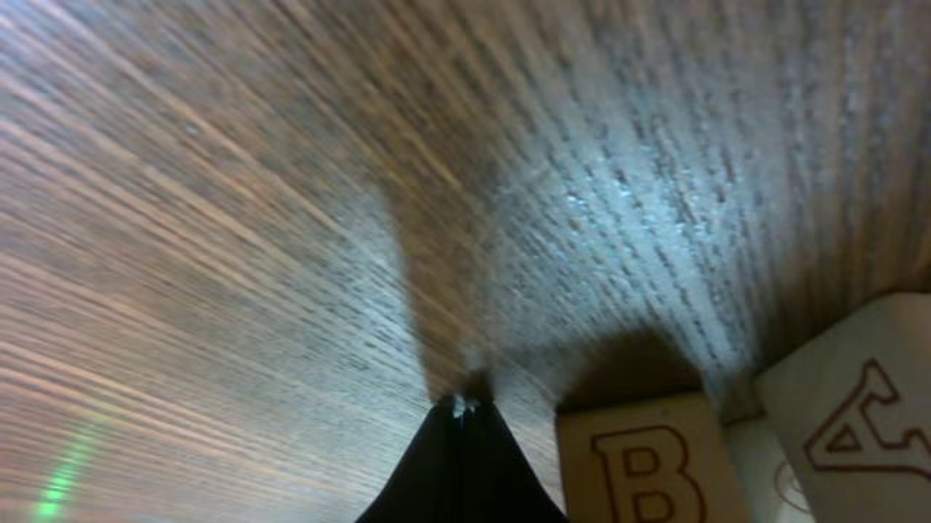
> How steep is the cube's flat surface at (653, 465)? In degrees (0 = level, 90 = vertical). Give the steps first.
Normal (right, down, forward): [-0.36, -0.54, -0.76]
Up: [0.01, 0.78, -0.62]
Result: 88 degrees.
